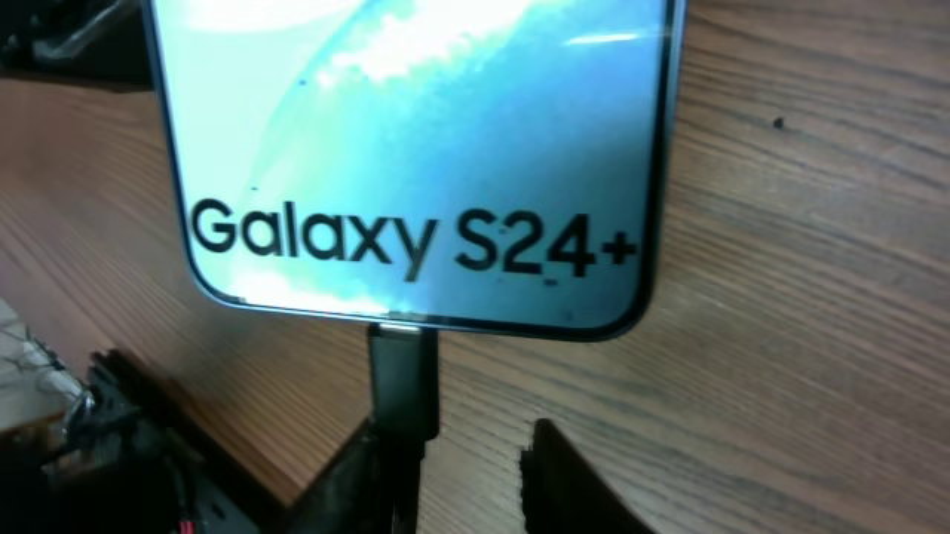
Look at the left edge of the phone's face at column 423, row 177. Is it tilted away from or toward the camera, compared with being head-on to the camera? away
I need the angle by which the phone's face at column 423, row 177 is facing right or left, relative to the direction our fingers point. 11 degrees left
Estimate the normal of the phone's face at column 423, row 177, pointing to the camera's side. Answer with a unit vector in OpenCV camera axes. (-0.19, 0.25, -0.95)
